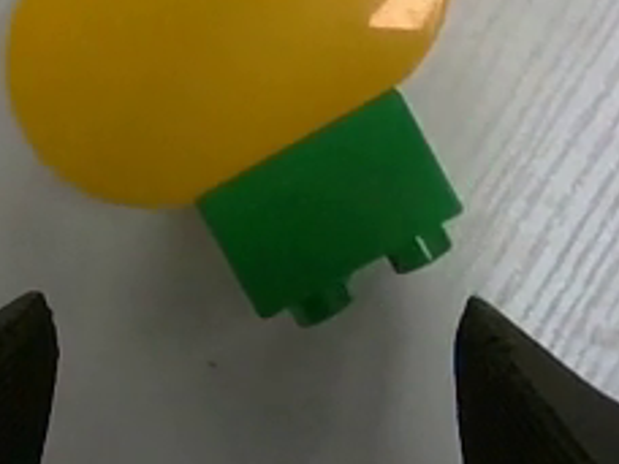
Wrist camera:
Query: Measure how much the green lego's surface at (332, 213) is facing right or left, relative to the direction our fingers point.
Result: 2 degrees left
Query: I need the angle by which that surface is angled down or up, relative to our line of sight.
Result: 7 degrees down
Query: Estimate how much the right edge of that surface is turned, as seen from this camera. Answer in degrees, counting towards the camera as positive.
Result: 0
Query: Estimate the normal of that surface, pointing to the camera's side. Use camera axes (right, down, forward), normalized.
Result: x=-0.01, y=0.13, z=-0.99
